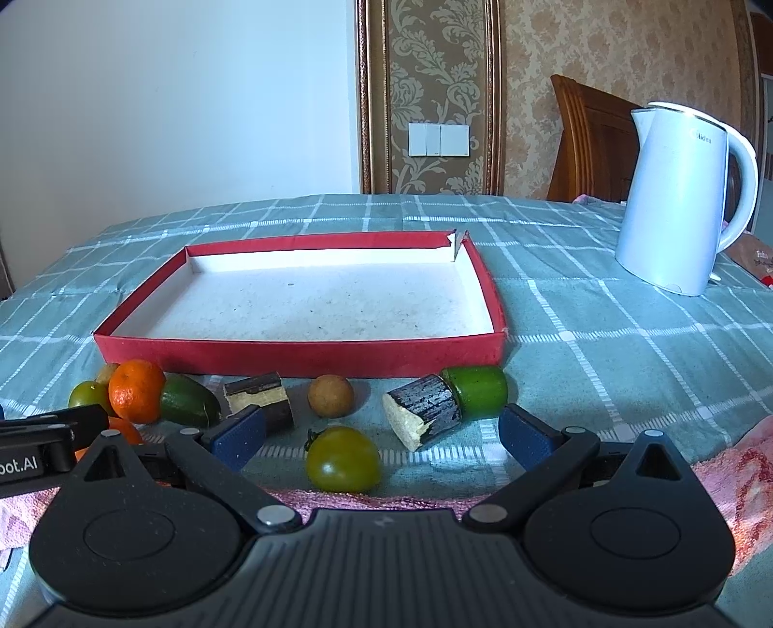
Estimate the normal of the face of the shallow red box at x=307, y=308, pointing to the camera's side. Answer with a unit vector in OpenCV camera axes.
x=-0.01, y=-0.84, z=-0.55
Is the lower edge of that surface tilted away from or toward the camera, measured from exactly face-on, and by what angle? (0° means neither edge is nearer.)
58° toward
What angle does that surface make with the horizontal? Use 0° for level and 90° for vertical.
2°
